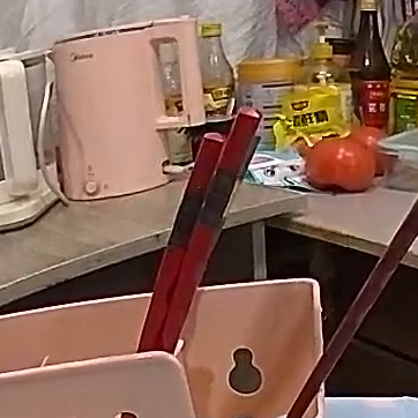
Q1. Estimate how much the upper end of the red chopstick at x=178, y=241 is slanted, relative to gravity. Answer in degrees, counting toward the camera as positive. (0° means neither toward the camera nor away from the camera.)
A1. 5

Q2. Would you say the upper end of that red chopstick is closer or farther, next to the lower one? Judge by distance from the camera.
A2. Closer

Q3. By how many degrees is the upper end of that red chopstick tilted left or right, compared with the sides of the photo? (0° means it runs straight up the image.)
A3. 18° right

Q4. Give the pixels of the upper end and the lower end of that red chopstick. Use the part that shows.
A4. x=216, y=133 and x=144, y=352

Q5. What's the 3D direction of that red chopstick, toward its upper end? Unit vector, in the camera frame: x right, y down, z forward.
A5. x=0.29, y=-0.91, z=-0.28

